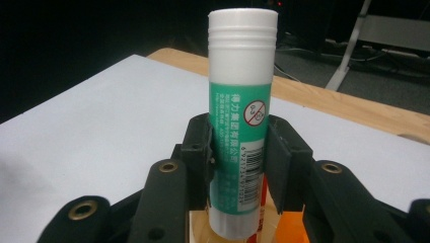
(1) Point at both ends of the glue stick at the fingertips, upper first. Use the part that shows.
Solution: <242, 8> and <235, 240>
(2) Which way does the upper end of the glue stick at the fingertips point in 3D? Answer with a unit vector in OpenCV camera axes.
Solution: (0.00, -0.96, -0.28)
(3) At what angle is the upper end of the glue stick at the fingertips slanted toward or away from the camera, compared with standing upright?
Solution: away from the camera by 27 degrees
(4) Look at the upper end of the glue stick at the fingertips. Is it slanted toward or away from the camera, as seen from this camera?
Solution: toward the camera
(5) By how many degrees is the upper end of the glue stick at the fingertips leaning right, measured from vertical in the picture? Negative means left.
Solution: 2
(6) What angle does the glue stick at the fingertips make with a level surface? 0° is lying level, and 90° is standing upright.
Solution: 63 degrees
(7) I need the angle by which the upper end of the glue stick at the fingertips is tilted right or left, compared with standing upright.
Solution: 0 degrees
